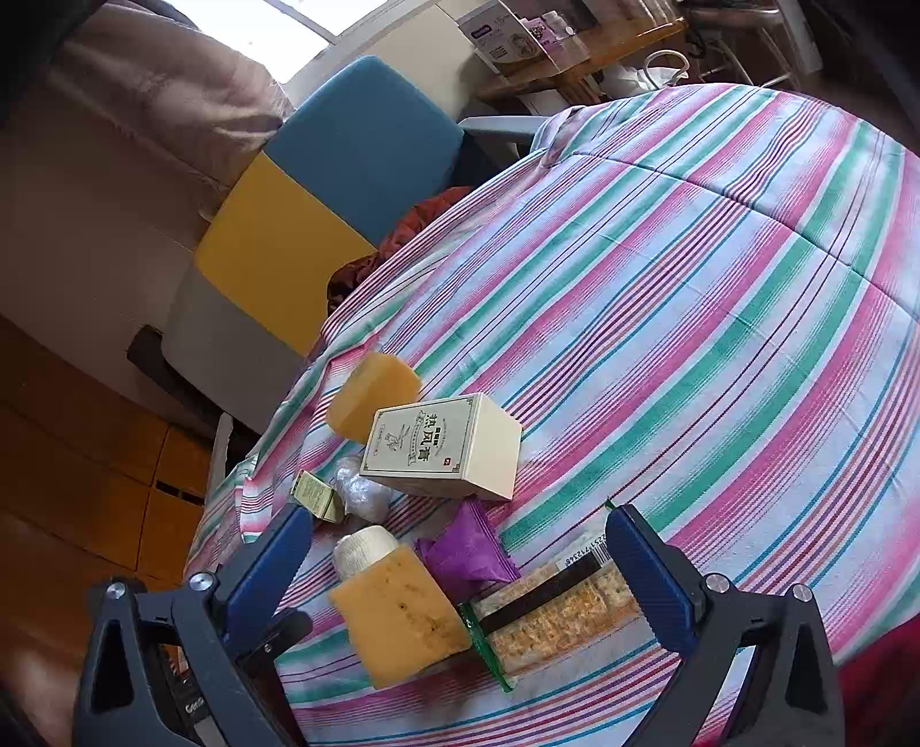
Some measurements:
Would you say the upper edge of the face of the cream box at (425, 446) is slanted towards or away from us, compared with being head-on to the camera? away
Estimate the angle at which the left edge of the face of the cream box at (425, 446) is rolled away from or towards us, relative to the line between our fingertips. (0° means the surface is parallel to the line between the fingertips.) away by 39 degrees
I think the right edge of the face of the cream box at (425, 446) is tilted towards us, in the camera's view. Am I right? yes
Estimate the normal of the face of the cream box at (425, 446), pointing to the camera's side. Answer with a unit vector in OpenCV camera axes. x=-0.62, y=-0.46, z=-0.64
